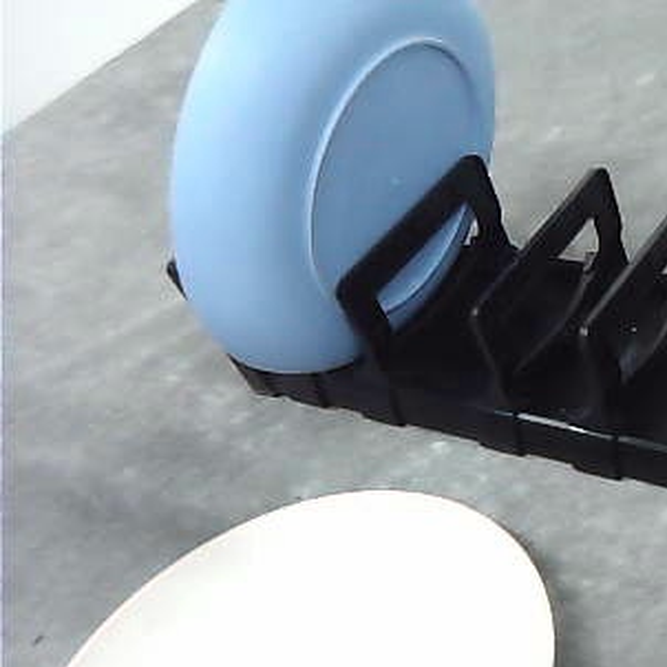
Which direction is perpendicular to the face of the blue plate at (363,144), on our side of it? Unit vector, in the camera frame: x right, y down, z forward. (0.75, 0.42, -0.52)
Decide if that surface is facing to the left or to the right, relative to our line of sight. to the right
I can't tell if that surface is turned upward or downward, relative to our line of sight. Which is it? downward
